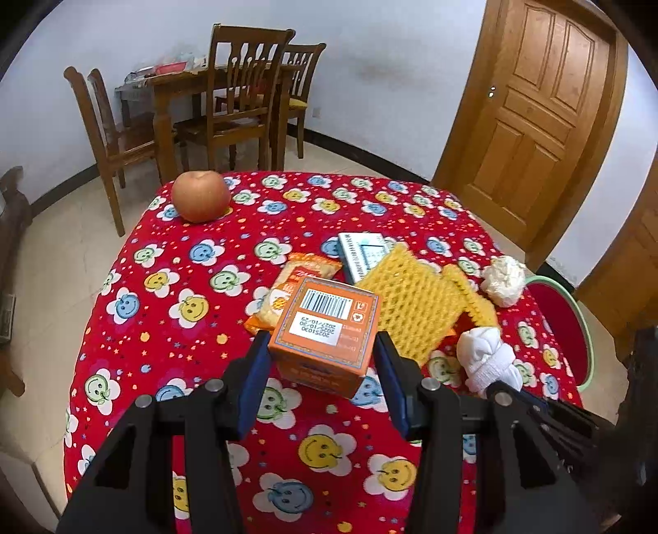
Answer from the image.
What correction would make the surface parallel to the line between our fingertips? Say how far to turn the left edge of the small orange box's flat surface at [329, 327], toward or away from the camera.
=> Turn it 3° away from the camera
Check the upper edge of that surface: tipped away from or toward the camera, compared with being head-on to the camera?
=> Away from the camera
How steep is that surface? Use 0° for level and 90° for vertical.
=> 5°
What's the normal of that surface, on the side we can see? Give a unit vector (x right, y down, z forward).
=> [0.08, -0.68, -0.73]
